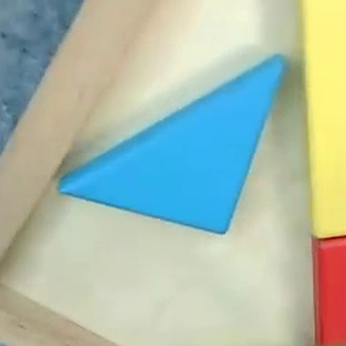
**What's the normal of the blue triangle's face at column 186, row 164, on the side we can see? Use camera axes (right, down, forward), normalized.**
x=-0.04, y=0.36, z=-0.93

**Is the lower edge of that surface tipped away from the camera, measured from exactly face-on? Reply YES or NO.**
YES

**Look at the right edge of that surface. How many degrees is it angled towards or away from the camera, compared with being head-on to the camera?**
2° towards

